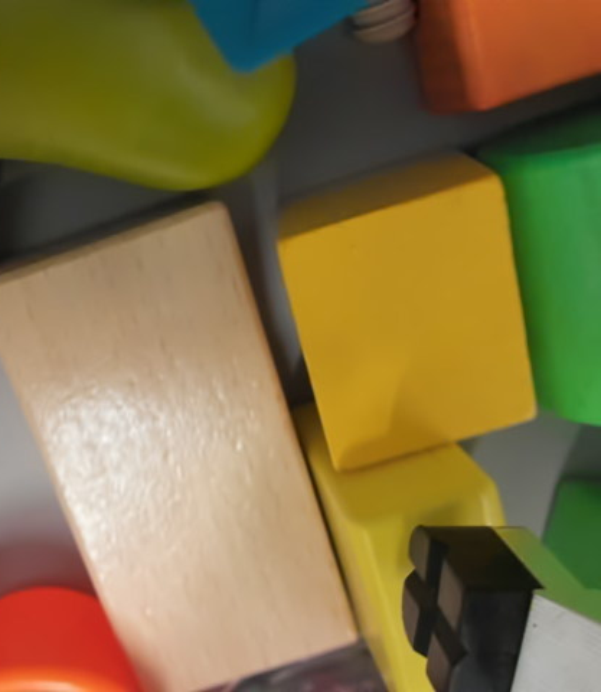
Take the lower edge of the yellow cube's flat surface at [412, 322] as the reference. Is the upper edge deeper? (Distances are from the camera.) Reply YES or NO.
NO
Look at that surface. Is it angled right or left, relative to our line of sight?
right
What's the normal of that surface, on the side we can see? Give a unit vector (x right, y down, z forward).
x=0.21, y=0.28, z=-0.94
